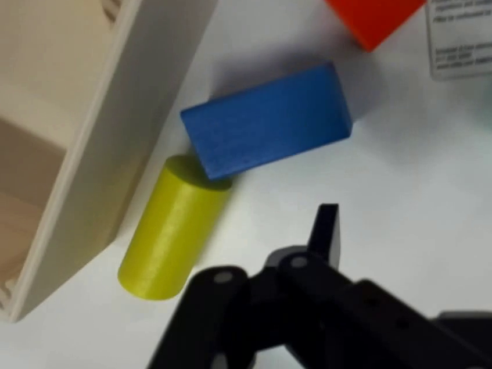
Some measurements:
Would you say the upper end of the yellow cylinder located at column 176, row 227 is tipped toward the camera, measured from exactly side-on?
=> Yes.
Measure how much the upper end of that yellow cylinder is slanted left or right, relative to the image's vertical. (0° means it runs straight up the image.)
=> Right by 23 deg.
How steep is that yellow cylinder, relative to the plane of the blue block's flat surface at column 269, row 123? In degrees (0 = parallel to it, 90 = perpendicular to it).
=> 1 deg.
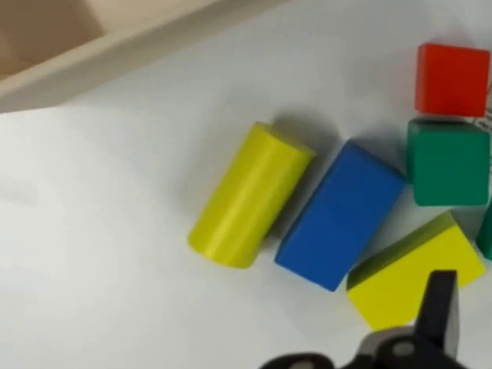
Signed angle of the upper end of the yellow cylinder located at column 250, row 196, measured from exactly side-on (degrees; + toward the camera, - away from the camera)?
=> 13
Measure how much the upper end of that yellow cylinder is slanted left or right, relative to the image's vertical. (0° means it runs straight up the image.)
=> Right by 29 deg.
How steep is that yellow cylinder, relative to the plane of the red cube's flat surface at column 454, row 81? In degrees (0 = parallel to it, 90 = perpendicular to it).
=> 2 deg.
